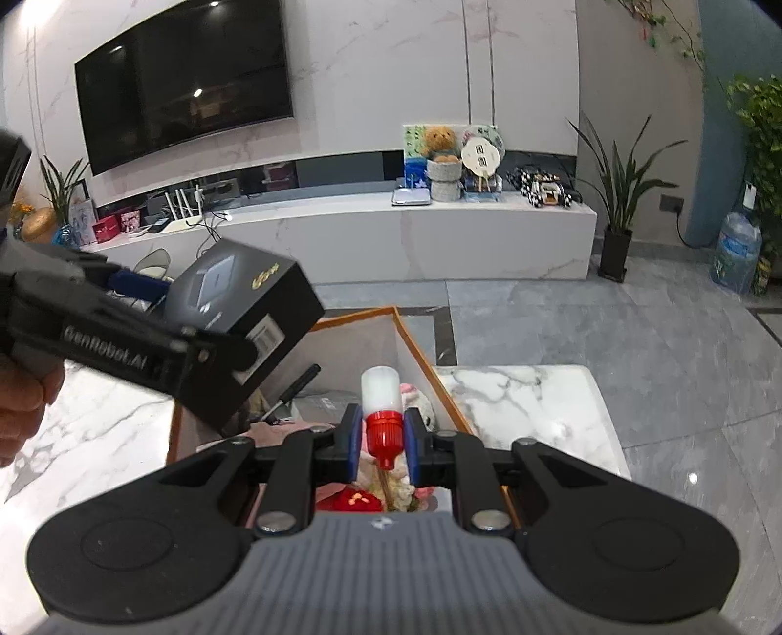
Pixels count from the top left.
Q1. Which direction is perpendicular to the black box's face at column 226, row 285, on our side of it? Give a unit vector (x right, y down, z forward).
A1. (-0.26, -0.64, -0.73)

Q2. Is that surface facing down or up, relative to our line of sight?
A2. up

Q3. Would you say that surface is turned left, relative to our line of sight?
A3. yes

